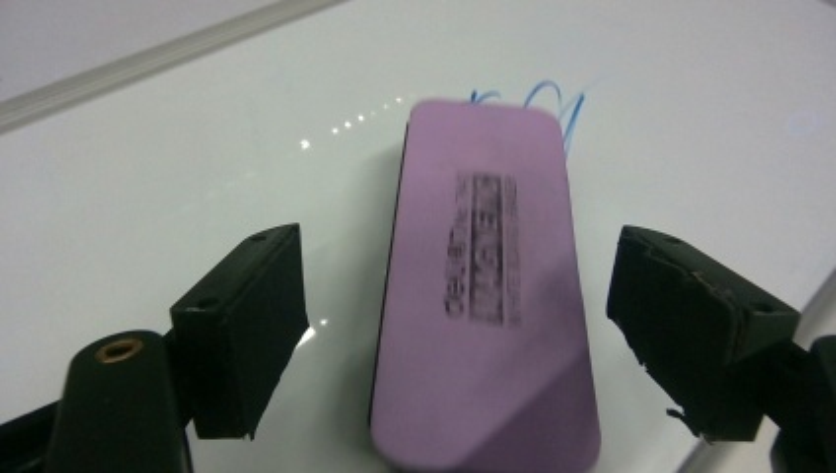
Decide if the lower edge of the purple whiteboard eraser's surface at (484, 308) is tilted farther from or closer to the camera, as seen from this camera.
Closer
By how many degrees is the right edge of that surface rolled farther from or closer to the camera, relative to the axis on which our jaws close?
Farther by 2°
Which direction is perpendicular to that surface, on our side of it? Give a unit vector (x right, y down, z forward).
[0.04, -0.52, -0.85]
